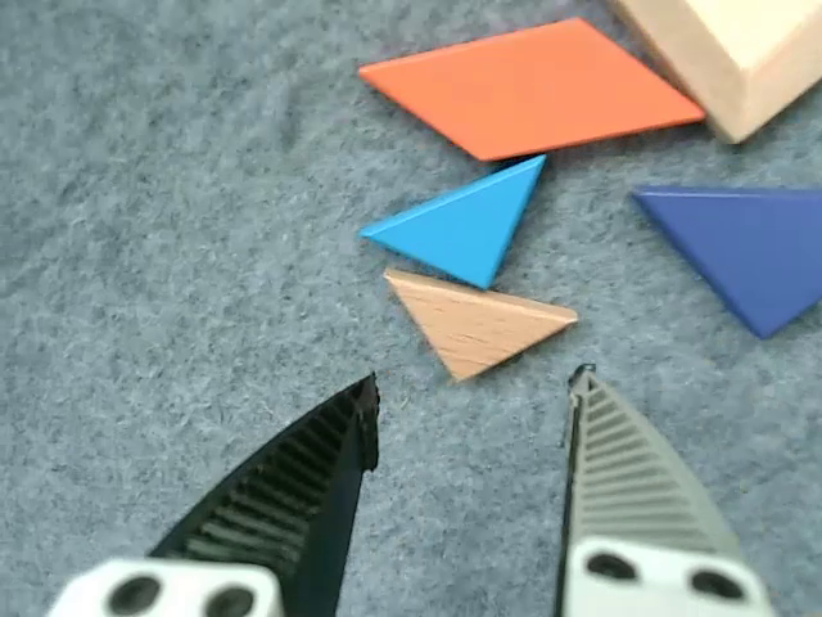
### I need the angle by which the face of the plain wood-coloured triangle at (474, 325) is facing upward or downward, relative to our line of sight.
downward by 20°

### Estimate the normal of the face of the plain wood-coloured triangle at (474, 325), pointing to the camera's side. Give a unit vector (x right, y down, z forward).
[-0.11, 0.31, -0.94]

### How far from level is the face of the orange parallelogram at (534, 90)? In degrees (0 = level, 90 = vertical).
1°

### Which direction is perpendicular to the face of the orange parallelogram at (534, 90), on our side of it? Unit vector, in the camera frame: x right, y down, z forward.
[-0.11, 0.32, -0.94]

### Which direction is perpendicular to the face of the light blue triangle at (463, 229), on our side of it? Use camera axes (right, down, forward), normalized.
[-0.15, 0.31, -0.94]

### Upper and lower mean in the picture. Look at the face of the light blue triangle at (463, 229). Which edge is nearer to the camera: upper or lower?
the upper edge

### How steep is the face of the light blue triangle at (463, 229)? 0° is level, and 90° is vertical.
1°

